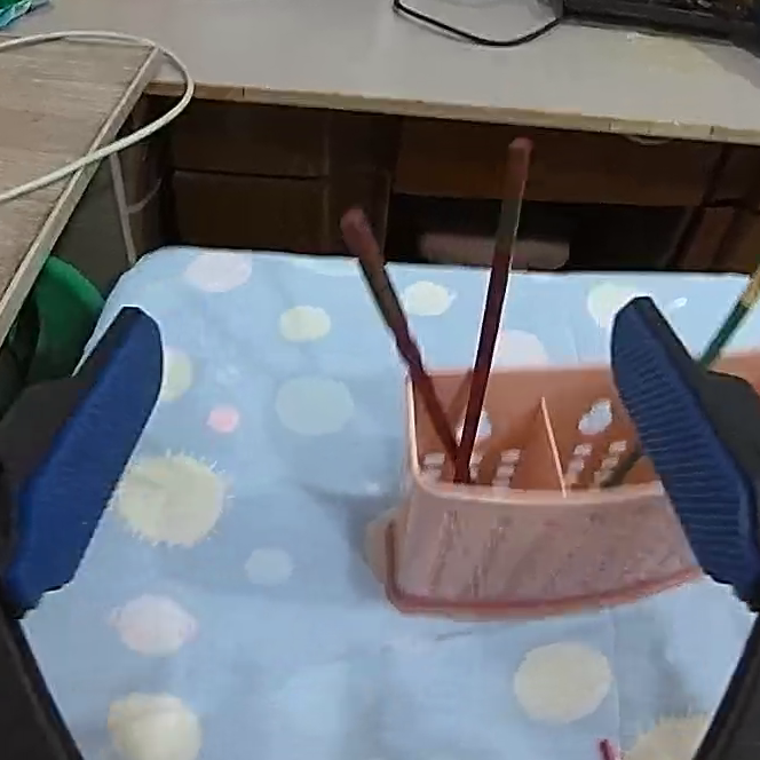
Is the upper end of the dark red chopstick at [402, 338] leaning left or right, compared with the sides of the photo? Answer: left
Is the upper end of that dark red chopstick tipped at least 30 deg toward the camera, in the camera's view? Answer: yes
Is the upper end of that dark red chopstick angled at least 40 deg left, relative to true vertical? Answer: no
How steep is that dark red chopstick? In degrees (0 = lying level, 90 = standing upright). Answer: 67 deg
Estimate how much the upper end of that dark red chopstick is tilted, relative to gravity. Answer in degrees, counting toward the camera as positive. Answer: -5
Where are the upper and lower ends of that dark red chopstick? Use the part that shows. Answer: [349, 209] and [457, 464]
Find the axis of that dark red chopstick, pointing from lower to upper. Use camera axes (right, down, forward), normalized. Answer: x=-0.31, y=-0.68, z=-0.67
